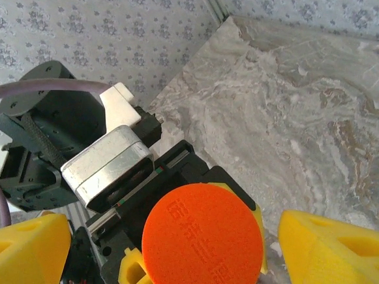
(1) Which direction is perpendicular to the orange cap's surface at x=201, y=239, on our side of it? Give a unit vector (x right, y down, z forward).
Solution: x=-0.01, y=-0.45, z=-0.89
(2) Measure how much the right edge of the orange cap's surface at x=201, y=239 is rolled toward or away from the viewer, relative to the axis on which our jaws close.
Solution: toward the viewer by 4°
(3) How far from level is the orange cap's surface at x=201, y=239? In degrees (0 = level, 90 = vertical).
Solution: 29°
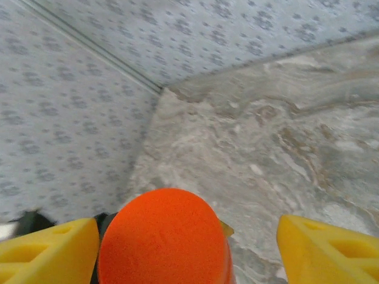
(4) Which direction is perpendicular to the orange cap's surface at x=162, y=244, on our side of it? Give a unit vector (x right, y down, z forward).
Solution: x=-0.12, y=-0.61, z=-0.79
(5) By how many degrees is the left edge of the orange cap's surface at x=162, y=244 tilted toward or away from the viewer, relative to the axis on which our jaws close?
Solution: away from the viewer by 7°
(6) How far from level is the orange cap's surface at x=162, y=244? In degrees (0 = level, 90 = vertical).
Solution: 36°
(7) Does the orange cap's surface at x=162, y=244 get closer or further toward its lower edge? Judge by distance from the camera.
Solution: closer
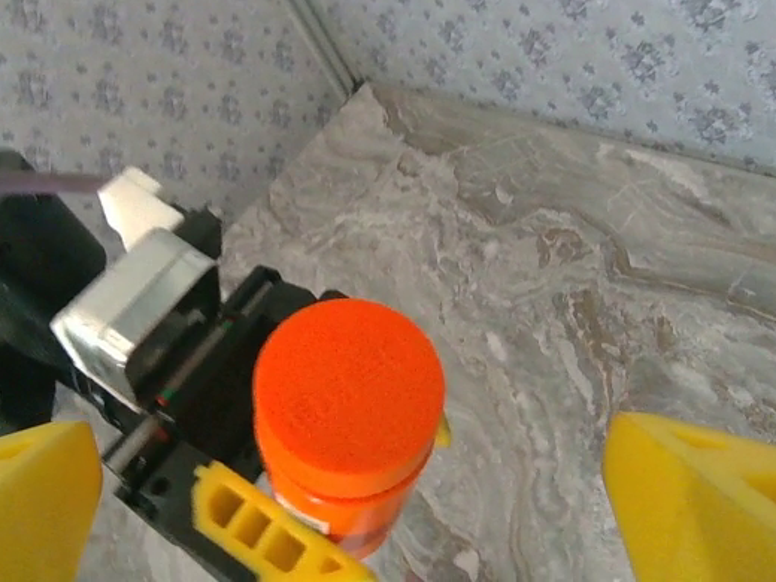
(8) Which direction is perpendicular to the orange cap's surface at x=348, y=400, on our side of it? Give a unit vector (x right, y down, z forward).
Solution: x=0.11, y=-0.50, z=-0.86
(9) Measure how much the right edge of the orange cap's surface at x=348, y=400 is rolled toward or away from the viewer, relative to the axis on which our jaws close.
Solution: away from the viewer by 4°
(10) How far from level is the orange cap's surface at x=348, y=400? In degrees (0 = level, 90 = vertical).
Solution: 30°
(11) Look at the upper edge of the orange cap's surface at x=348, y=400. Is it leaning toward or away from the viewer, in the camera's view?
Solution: away from the viewer
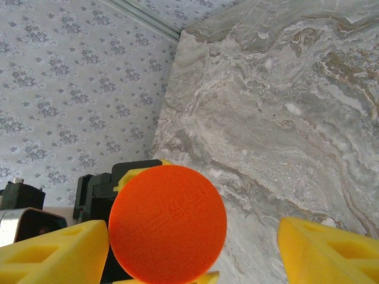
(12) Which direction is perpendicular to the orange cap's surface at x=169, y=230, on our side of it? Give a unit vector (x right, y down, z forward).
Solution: x=0.03, y=-0.37, z=-0.93
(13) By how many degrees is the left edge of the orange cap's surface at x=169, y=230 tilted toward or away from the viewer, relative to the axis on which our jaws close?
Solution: toward the viewer by 3°
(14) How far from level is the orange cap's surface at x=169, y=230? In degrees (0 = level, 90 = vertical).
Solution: 53°
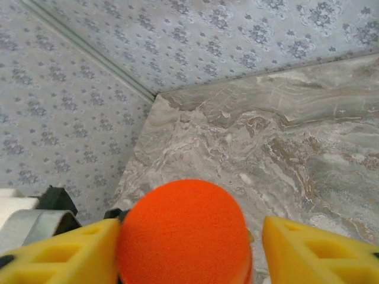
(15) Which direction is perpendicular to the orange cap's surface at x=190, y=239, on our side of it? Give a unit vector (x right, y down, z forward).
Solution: x=0.03, y=-0.68, z=-0.73
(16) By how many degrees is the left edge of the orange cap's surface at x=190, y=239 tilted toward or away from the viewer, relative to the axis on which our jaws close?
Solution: toward the viewer by 3°
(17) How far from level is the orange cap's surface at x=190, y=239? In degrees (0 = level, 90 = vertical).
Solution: 41°
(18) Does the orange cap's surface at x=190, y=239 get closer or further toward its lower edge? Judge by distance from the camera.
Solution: closer
